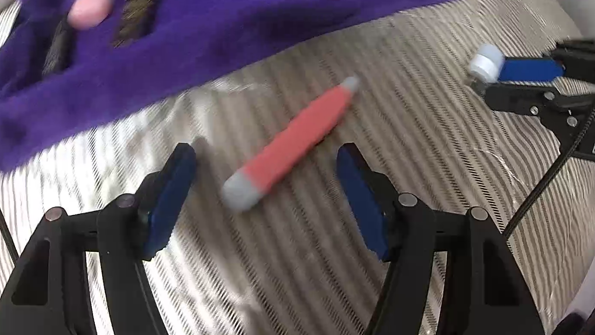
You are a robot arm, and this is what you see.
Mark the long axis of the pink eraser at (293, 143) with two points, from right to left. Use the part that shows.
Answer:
(356, 78) and (226, 205)
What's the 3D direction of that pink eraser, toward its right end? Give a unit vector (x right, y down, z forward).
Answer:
[0.68, -0.69, 0.23]
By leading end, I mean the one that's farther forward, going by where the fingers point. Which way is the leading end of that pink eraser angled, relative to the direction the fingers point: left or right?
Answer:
Right.
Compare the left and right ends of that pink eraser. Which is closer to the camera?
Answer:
Left.
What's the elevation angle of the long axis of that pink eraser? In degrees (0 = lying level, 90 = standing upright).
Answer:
0 degrees.
